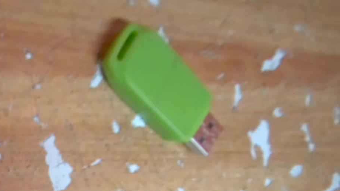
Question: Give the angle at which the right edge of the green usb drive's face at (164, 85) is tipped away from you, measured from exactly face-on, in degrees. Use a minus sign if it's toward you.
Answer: 44

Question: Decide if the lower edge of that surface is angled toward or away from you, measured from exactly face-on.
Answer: Toward me

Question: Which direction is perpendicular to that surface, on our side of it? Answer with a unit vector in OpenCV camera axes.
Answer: (0.70, -0.11, -0.70)

